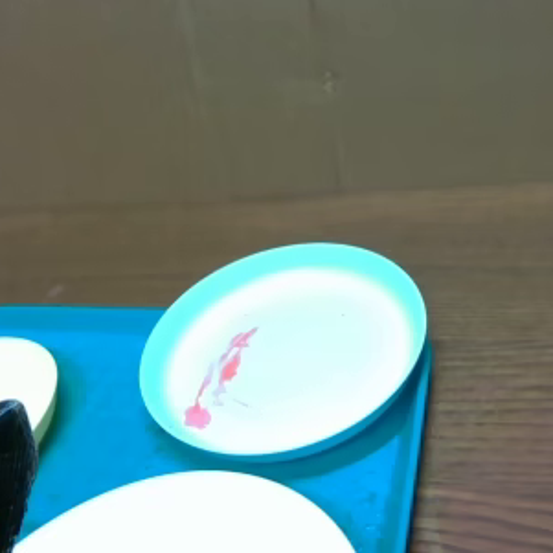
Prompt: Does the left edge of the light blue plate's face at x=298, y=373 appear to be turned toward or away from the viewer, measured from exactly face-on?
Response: away

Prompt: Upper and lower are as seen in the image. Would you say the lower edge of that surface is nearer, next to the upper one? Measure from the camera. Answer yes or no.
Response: yes

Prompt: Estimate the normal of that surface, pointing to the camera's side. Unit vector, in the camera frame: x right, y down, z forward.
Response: (-0.22, -0.80, -0.56)

